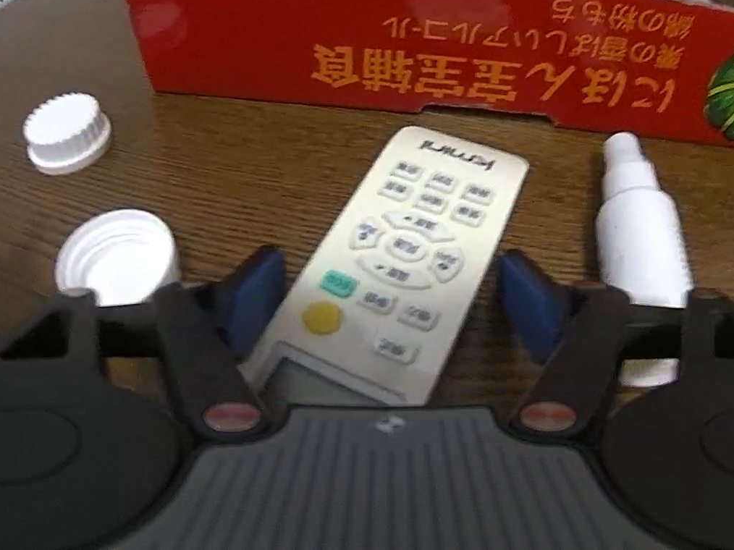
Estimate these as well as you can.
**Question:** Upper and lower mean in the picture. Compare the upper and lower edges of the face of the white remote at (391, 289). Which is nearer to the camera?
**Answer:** the lower edge

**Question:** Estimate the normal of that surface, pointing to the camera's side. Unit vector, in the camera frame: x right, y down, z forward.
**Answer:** (-0.06, -0.50, -0.87)

